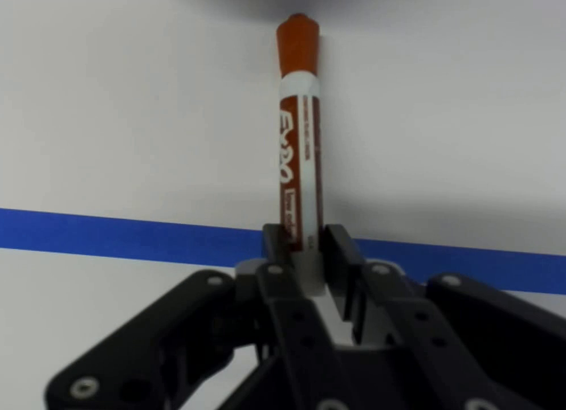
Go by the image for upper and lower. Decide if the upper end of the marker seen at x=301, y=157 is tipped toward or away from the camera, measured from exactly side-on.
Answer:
Away
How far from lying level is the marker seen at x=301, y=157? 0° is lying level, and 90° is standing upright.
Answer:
29 deg
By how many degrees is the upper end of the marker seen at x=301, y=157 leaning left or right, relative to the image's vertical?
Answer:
2 deg left
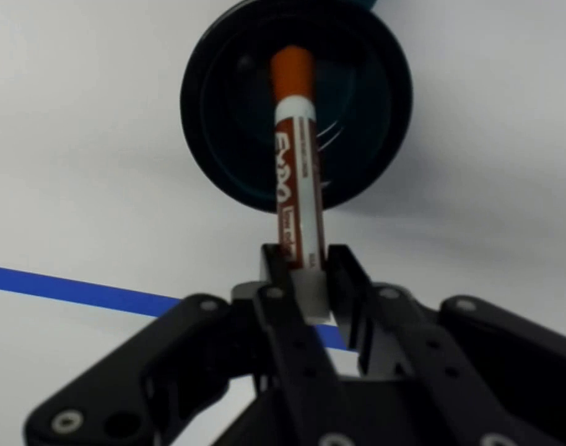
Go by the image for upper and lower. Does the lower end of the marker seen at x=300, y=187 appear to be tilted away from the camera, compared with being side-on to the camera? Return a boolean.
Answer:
False
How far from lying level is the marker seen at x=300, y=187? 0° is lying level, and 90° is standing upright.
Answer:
51 deg
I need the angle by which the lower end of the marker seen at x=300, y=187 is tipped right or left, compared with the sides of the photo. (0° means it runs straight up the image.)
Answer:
4 deg right
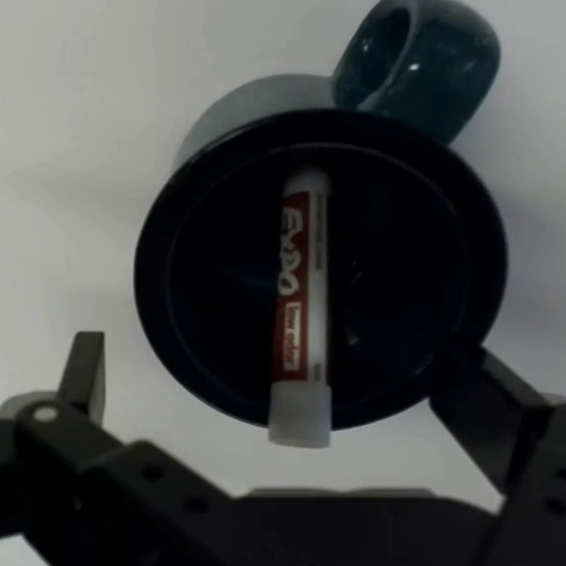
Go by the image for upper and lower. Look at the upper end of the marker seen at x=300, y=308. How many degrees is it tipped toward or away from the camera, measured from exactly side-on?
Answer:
20 deg away
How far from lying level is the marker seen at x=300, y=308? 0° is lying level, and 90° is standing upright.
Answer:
48 deg
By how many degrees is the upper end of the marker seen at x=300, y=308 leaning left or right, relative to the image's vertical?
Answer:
1 deg right
